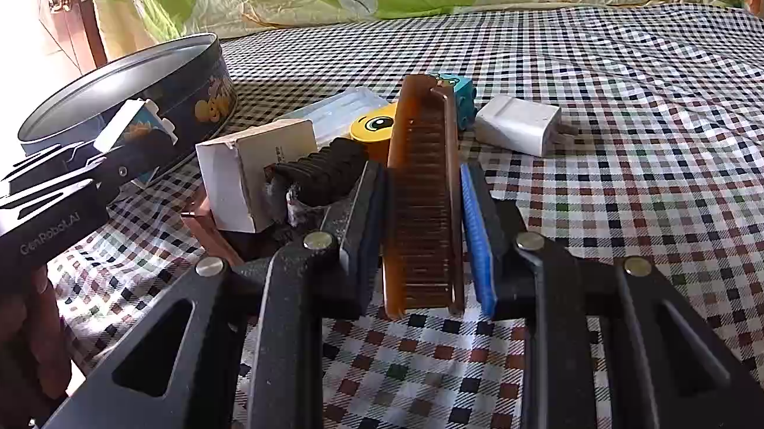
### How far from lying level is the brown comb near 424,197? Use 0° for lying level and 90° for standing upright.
20°

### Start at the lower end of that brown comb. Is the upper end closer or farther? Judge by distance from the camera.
Farther

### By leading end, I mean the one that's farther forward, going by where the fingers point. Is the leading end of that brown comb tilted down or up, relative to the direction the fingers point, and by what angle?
29° up

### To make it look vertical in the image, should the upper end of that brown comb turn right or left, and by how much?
Turn it 1° left

